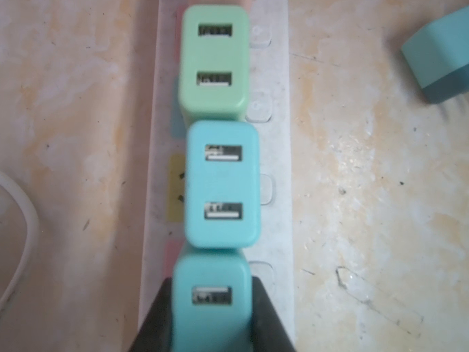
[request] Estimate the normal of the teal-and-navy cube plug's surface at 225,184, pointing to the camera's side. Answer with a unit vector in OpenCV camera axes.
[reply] (0.11, -0.08, -0.99)
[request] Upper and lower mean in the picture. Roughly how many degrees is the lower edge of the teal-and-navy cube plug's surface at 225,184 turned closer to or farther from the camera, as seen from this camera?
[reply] Closer by 3°
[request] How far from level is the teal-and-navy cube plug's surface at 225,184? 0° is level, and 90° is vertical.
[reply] 2°
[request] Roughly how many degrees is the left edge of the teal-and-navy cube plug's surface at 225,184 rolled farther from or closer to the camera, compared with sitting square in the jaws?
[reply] 0°
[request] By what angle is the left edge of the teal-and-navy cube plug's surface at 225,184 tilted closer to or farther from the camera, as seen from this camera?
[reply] Closer by 4°
